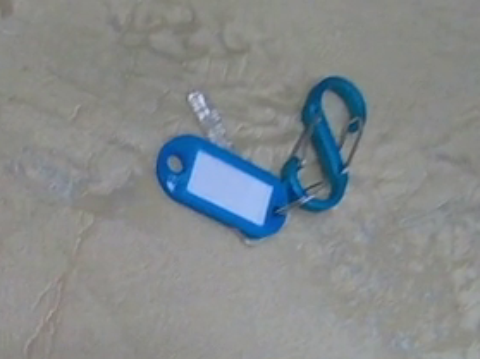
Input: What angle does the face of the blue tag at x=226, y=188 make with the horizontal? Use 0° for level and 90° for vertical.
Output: 3°
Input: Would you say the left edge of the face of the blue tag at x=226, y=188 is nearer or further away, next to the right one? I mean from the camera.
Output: nearer
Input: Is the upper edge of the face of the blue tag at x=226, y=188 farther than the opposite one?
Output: yes
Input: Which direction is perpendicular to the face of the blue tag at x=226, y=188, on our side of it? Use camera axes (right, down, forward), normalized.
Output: x=0.60, y=-0.32, z=-0.73
